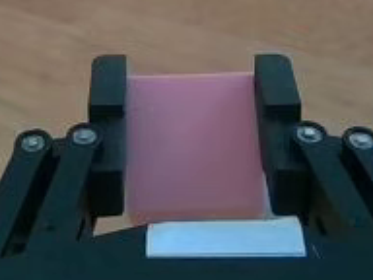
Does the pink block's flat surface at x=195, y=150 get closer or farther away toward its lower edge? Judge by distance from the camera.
closer
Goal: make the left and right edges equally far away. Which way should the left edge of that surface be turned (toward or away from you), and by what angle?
0°
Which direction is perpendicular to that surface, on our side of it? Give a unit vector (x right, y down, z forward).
[0.00, -0.32, -0.95]
